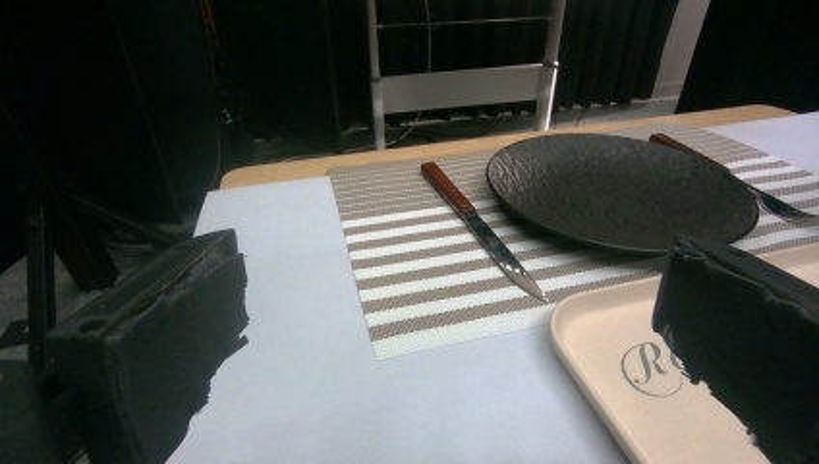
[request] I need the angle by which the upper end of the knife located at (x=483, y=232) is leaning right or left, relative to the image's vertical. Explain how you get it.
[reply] Ends: upper (x=424, y=162); lower (x=543, y=305)
Result: 40° left
